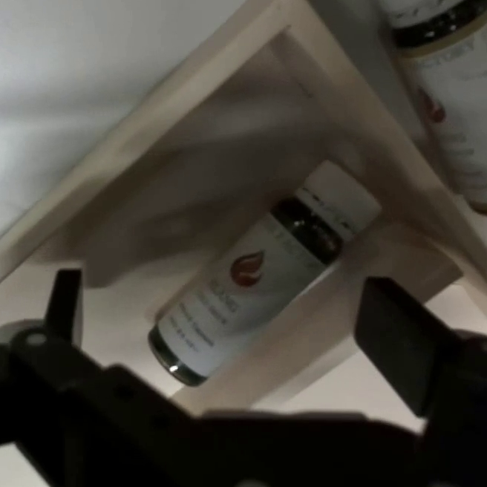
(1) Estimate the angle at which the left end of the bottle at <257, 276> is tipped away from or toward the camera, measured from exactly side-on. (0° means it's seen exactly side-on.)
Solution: Away by 6 deg
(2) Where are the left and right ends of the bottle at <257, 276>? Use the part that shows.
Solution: <164, 367> and <356, 181>
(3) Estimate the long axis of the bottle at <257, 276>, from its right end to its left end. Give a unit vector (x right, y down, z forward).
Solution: [-0.70, 0.71, 0.08]
